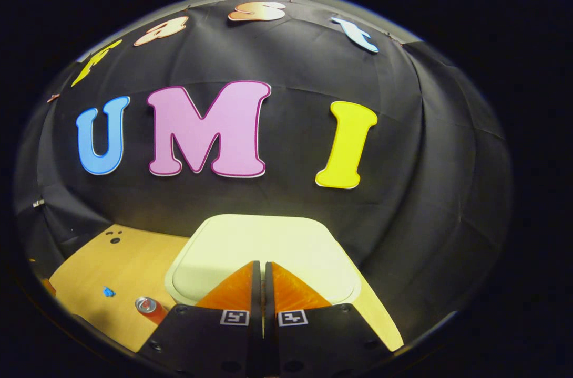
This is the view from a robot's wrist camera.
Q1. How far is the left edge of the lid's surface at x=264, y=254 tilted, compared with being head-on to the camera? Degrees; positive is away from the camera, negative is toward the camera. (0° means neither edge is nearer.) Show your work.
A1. Normal (right, down, forward): (0.09, -0.96, -0.25)
Result: -5

